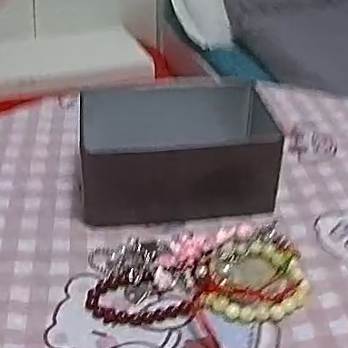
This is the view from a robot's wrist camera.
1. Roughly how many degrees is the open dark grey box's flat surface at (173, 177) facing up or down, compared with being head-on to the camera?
35 deg down
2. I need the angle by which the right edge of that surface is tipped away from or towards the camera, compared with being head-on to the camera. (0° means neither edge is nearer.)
11 deg away from the camera
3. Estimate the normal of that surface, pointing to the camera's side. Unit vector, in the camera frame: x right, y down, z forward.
x=0.15, y=0.56, z=-0.81
